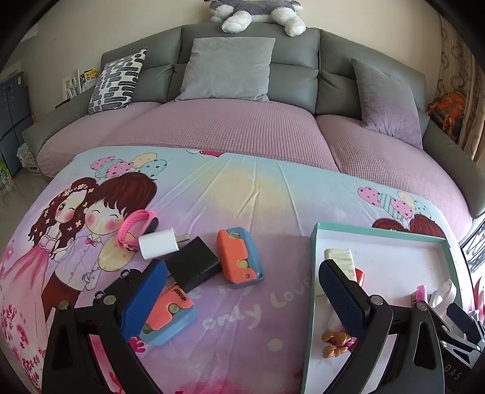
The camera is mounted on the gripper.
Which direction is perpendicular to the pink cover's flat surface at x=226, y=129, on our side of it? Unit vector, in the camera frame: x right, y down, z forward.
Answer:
(0.04, -0.68, -0.73)
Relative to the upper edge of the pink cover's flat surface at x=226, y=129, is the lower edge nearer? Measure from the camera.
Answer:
yes
